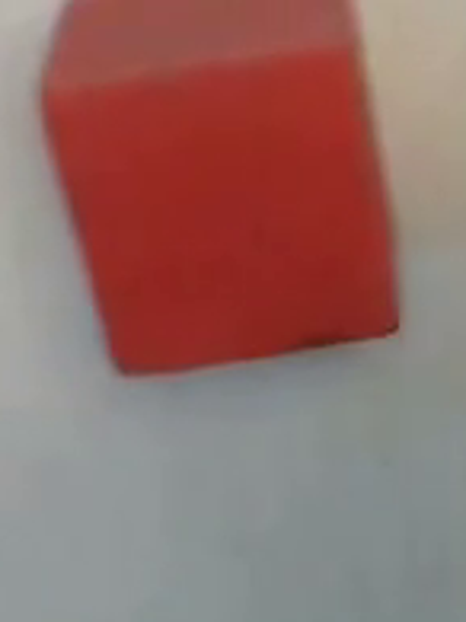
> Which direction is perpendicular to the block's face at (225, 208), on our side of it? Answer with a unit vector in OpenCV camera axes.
x=-0.06, y=0.46, z=-0.89
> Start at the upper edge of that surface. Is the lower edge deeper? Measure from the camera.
Yes
